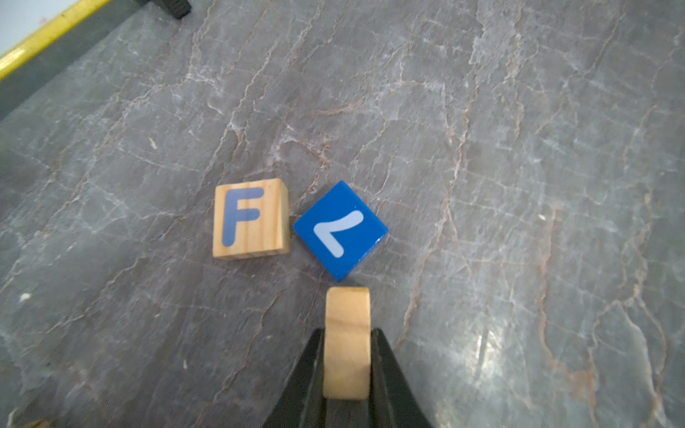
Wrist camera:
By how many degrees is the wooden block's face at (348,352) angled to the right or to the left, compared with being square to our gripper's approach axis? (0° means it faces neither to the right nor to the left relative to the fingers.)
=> to the right by 1°
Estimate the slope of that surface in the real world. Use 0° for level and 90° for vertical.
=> 3°
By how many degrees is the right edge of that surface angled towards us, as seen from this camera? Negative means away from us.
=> -1
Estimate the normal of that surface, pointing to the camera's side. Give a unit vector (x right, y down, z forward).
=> (0.00, -0.29, -0.96)
